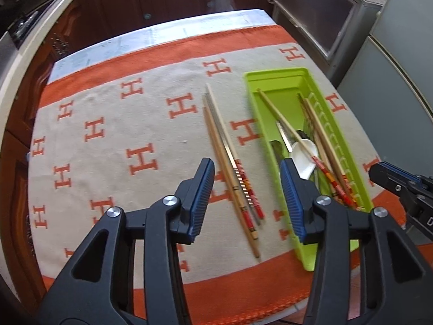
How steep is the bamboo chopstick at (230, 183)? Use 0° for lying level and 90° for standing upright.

1 degree

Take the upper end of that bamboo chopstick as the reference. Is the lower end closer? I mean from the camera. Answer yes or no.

yes

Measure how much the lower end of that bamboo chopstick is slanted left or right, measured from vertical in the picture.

right by 21 degrees

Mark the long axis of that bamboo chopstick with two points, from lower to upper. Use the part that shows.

(261, 256) and (204, 106)

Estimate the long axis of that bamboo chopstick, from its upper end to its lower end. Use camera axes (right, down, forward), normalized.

(0.29, 0.89, -0.34)

